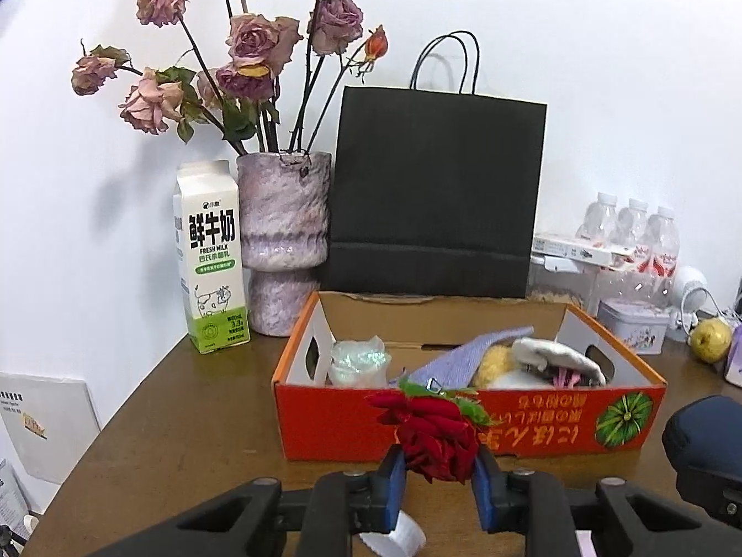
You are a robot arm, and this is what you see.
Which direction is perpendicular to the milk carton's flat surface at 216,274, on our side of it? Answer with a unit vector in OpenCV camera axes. (0.58, 0.21, -0.79)
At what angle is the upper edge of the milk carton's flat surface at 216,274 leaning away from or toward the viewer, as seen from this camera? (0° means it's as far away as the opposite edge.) toward the viewer by 11°
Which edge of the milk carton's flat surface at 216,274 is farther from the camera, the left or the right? the right edge
